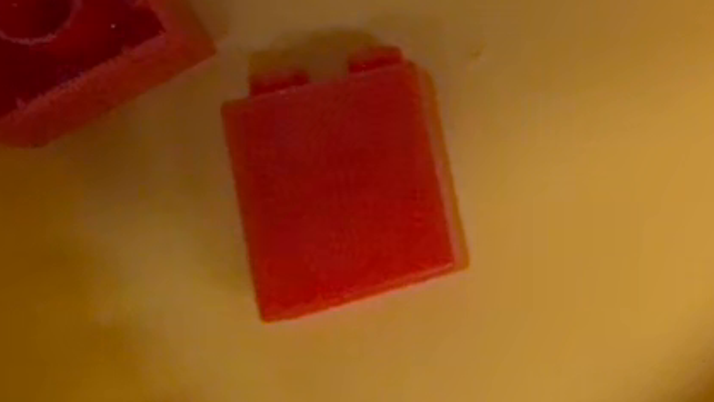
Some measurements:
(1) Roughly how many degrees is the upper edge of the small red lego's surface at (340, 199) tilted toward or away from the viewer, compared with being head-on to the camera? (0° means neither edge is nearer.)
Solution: Away by 3°
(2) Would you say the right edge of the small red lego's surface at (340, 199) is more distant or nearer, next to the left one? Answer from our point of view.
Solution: Nearer
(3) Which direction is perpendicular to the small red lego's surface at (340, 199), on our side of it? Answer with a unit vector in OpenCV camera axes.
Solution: x=-0.18, y=-0.06, z=-0.98
